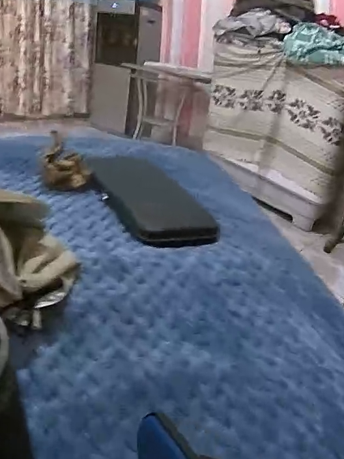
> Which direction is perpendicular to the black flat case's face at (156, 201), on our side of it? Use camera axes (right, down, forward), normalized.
[0.21, -0.85, -0.48]
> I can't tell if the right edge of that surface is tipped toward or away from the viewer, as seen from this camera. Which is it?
away
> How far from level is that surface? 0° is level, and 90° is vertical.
4 degrees
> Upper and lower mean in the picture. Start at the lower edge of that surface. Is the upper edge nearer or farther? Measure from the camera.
farther
